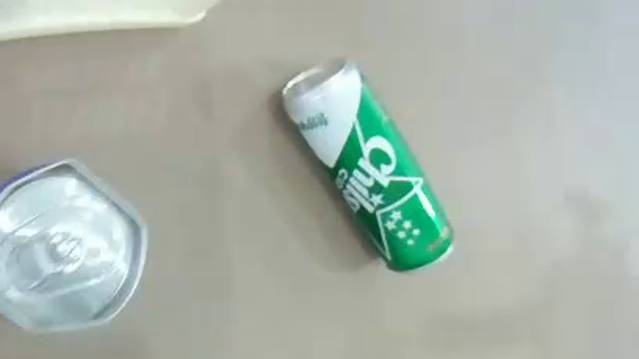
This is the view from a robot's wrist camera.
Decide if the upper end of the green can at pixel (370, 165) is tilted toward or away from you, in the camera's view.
Toward me.
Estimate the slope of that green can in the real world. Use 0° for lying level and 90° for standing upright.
2°.
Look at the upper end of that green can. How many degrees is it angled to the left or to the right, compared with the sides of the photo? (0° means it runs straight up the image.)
To the left by 32°.
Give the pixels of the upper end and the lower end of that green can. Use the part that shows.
(306, 69) and (428, 265)
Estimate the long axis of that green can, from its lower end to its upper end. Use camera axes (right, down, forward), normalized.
x=-0.53, y=-0.80, z=-0.30
